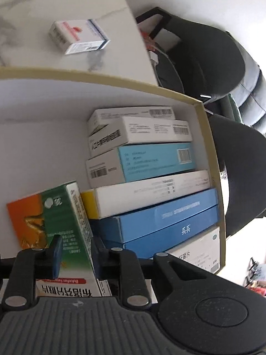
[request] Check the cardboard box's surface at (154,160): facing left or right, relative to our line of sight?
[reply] Right
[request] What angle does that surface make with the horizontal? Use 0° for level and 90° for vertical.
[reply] 3 deg
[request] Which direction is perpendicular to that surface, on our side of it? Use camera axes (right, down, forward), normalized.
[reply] (0.61, -0.11, -0.78)
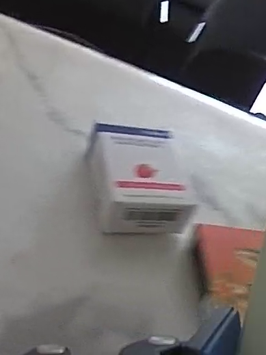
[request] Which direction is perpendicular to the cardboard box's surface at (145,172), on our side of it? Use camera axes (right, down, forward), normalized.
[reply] (0.26, -0.73, -0.63)
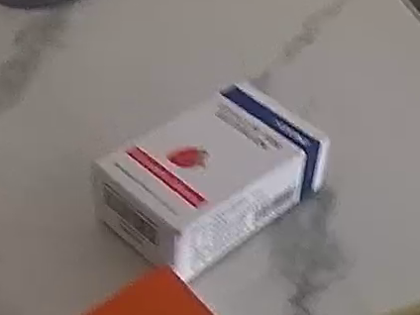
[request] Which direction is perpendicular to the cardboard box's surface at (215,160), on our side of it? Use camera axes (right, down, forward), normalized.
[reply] (0.03, -0.78, -0.63)
